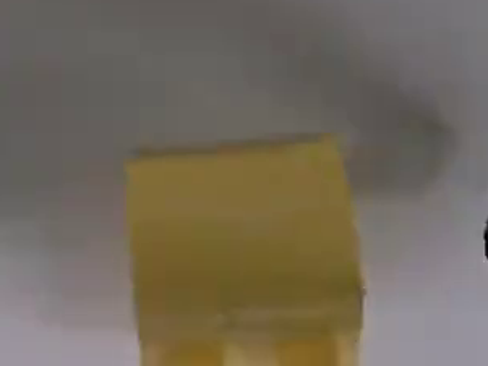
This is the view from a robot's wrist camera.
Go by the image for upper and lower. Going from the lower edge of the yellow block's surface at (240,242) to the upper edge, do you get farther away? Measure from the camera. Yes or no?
yes
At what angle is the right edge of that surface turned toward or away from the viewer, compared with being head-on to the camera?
4 deg away from the viewer
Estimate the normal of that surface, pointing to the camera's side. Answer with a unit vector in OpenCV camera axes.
[0.07, -0.26, -0.96]
